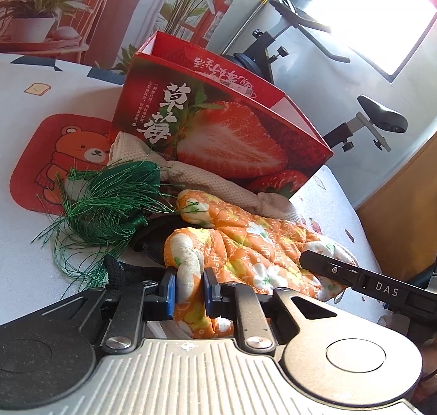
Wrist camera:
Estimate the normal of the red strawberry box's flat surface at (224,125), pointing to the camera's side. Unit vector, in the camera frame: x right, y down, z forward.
(0.09, 0.74, -0.66)

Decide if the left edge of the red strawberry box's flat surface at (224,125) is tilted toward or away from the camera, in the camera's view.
toward

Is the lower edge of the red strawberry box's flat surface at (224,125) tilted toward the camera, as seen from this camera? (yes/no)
no

